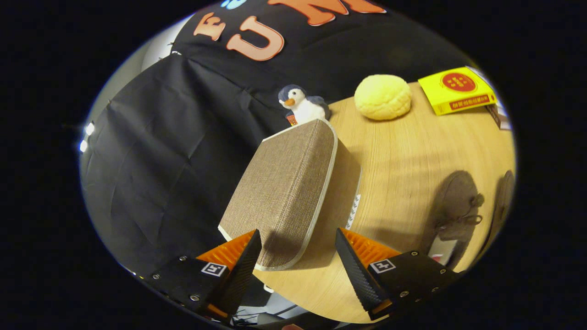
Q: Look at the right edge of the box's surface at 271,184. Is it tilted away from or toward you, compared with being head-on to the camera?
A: toward
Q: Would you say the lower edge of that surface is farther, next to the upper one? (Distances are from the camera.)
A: no
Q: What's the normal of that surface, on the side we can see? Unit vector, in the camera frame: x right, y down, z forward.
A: [-0.66, -0.52, -0.54]
